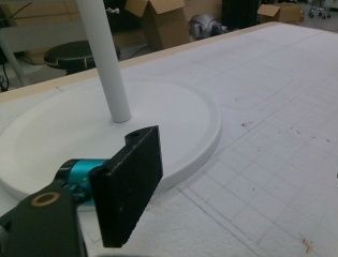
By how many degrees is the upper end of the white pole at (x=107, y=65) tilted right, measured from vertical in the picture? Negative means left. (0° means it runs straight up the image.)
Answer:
-15
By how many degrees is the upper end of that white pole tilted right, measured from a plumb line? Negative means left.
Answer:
1
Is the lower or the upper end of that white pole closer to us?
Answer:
upper
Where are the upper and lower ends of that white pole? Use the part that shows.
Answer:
(x=89, y=0) and (x=122, y=122)
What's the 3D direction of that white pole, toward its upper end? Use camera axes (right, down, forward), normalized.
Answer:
[-0.11, -0.82, -0.56]
